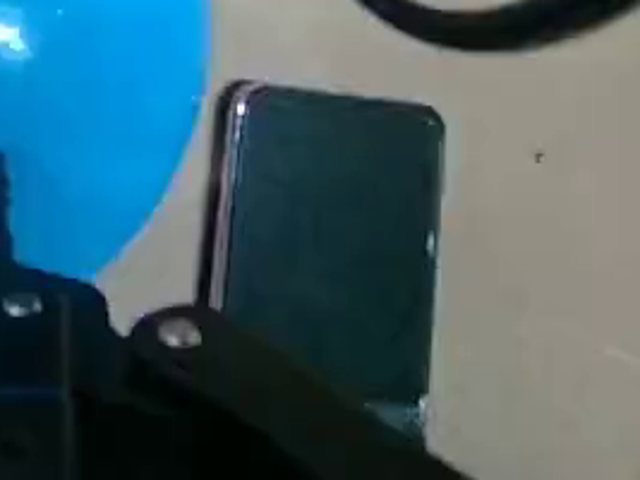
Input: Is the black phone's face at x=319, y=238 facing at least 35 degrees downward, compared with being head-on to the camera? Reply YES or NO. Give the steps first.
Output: Normal (right, down, forward): [0.65, 0.19, -0.73]
Result: NO
